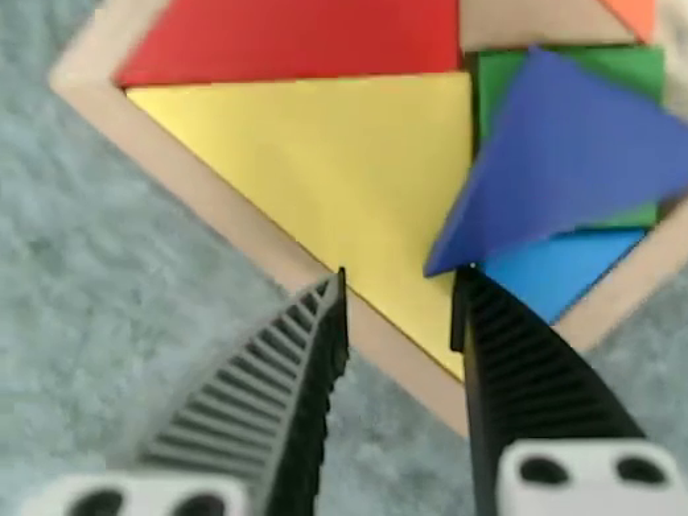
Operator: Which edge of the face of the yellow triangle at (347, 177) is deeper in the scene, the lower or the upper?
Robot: The lower edge
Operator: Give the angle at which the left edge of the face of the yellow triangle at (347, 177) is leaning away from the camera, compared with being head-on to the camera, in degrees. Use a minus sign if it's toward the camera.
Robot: 7
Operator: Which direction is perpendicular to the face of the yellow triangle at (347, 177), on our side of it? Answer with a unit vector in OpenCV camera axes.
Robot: x=-0.12, y=0.44, z=-0.89
